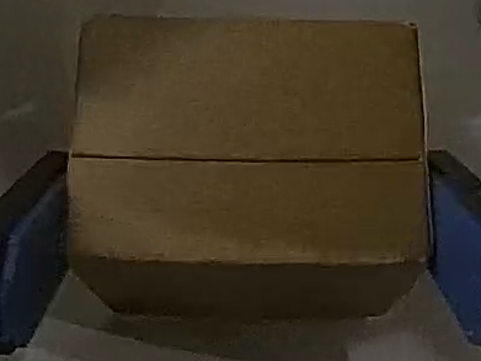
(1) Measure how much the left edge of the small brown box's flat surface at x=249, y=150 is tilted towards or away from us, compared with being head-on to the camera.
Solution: Towards by 1 deg
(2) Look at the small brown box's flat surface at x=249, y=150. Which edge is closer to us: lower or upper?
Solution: Lower
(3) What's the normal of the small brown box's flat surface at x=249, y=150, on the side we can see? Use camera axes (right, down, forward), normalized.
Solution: x=0.00, y=-0.32, z=-0.95
